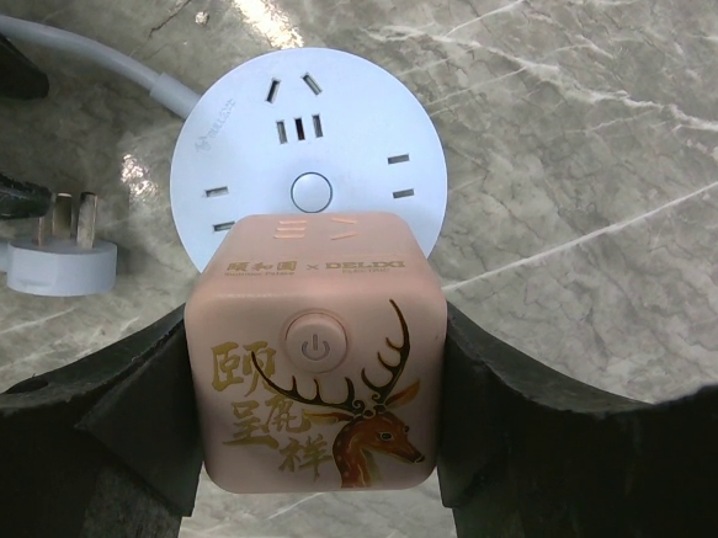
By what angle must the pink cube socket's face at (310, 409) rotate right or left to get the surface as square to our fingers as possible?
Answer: Turn it left by 2°
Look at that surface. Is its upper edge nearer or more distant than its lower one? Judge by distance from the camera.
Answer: Nearer
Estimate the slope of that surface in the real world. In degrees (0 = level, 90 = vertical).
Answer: 5°
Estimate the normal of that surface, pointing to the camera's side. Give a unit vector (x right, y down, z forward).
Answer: x=0.06, y=0.30, z=-0.95
